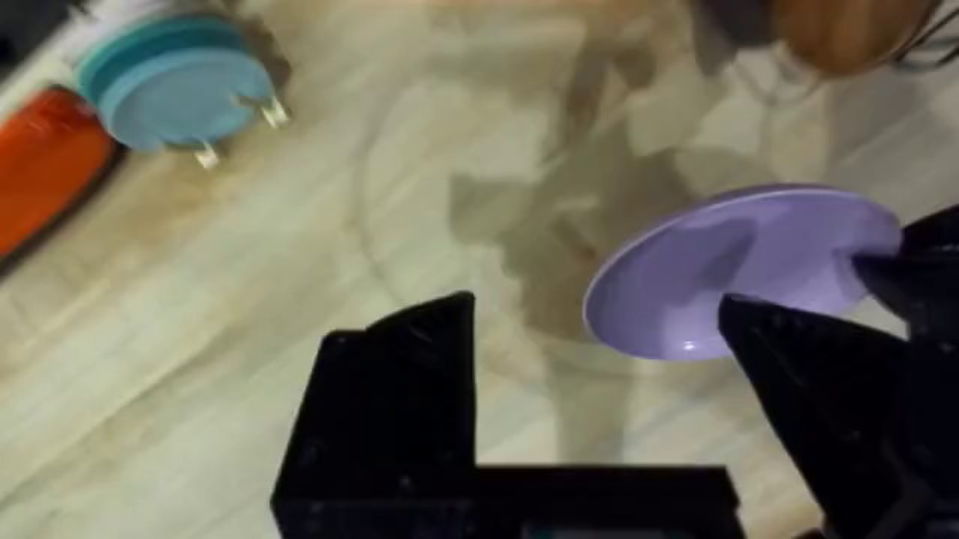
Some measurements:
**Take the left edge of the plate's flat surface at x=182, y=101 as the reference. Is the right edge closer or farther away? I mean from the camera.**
farther away

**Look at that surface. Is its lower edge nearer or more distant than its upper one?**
more distant

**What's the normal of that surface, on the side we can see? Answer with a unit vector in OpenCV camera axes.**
(0.47, 0.88, -0.09)

